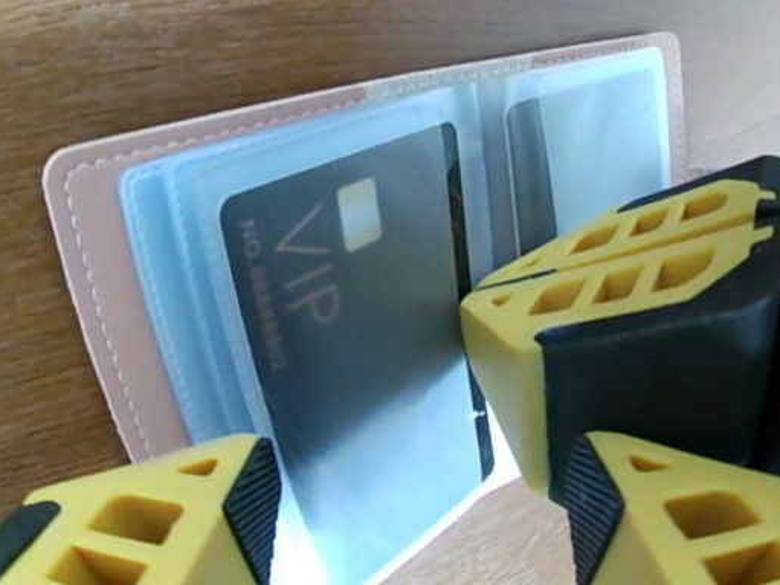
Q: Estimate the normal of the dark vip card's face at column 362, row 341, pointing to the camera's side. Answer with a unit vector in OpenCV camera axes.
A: (0.55, 0.24, -0.80)
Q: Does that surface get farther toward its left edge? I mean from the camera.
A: No.
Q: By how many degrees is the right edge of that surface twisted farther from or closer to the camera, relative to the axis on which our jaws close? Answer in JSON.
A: {"direction": "farther", "degrees": 36}
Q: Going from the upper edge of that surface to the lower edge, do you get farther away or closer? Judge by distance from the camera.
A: Farther away.
